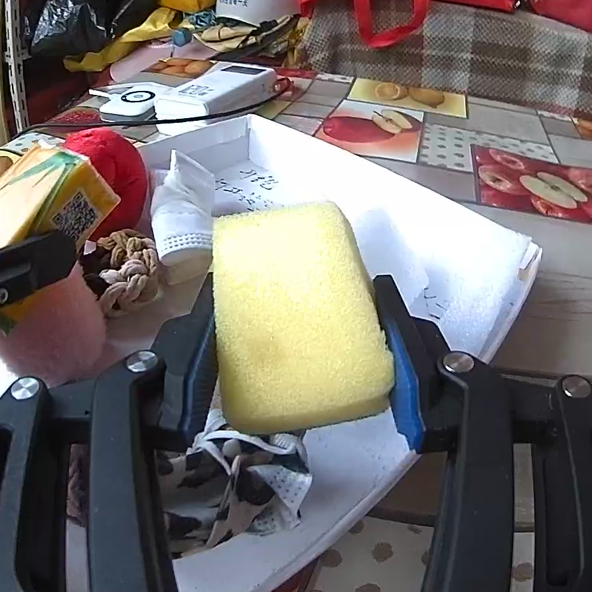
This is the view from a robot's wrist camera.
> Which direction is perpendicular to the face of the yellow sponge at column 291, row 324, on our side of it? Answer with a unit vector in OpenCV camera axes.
x=-0.11, y=-0.39, z=-0.91
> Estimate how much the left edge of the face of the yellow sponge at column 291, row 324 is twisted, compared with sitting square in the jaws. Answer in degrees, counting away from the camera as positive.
6
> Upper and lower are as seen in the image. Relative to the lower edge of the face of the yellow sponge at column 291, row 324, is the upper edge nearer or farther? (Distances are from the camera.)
farther
